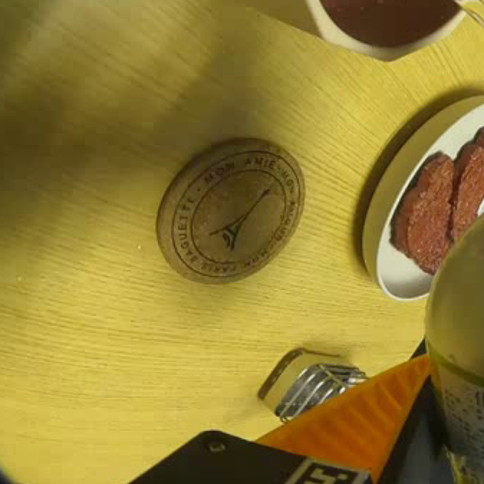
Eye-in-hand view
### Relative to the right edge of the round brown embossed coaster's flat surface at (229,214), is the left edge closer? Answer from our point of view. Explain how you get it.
Normal (right, down, forward): (0.51, 0.46, -0.73)
Result: Yes

